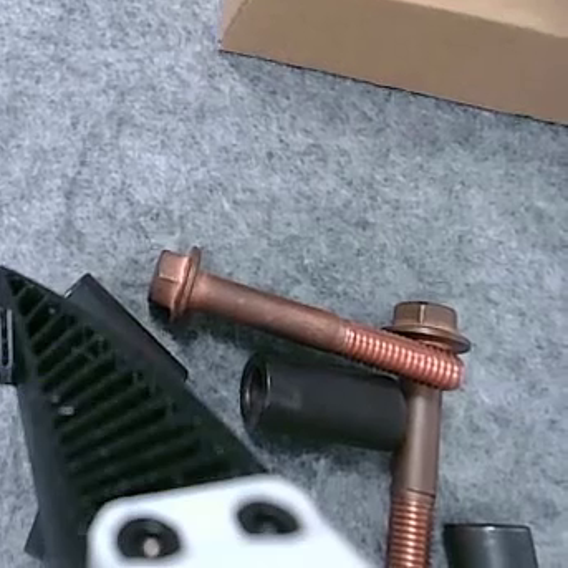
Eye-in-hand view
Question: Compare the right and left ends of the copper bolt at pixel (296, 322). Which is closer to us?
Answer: The left end

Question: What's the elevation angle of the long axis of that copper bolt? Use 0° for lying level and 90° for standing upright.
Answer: 2 degrees

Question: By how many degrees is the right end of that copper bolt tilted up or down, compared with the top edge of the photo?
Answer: 18 degrees down

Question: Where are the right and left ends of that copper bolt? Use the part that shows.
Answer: (462, 375) and (153, 275)

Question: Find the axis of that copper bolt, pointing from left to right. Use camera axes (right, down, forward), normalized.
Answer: [0.93, 0.28, 0.24]

